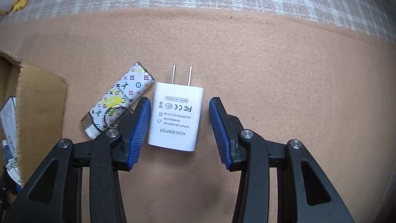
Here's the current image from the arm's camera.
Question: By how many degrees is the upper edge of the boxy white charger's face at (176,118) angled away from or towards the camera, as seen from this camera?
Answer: 5 degrees towards.

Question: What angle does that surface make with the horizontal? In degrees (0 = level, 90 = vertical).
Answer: 2 degrees.

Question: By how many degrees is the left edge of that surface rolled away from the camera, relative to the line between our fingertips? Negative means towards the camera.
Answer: 5

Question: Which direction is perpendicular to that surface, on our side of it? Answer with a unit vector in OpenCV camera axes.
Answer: [0.02, 0.05, -1.00]

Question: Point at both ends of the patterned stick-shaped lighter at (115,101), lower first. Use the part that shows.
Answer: (85,133) and (147,70)

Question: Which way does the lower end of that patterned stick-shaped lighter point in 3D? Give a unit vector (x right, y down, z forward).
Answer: [-0.70, 0.71, 0.02]

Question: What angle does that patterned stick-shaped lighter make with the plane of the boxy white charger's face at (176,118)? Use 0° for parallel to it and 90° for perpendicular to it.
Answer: 0 degrees.

